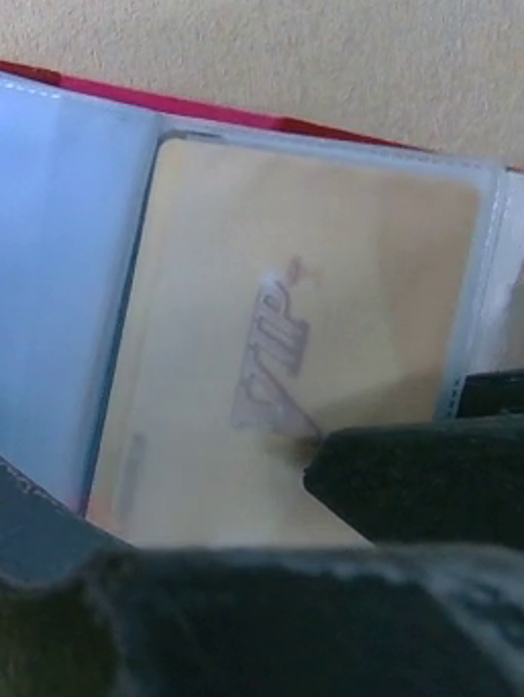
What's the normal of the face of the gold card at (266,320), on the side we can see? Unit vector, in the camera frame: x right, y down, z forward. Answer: (0.11, 0.21, -0.97)
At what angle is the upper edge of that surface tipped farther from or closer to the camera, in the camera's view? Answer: closer to the camera by 10°
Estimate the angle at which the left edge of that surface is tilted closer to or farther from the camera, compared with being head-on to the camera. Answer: closer to the camera by 7°
